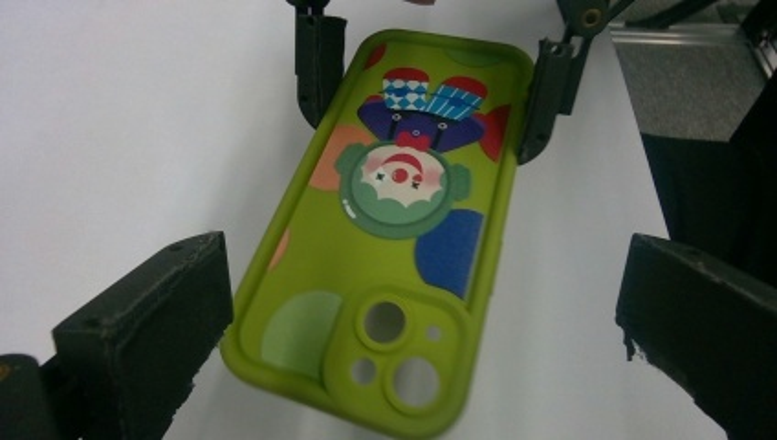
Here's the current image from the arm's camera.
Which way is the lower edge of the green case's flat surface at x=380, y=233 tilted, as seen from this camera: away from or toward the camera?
toward

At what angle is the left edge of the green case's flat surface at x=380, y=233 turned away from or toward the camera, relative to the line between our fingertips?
5° away

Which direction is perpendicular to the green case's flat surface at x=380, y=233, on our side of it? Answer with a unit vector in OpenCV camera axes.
[-0.08, -0.47, -0.88]

